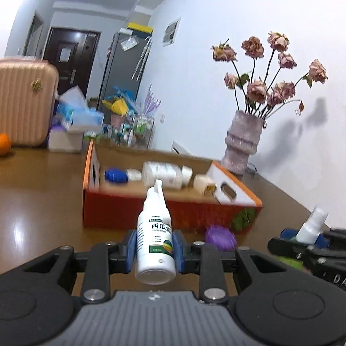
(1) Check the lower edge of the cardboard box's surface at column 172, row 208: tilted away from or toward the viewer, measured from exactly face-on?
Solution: away from the viewer
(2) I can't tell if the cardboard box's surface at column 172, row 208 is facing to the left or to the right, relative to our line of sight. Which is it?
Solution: to the right
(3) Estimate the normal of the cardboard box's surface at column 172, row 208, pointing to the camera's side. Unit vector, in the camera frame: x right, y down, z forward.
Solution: x=0.30, y=0.45, z=-0.84
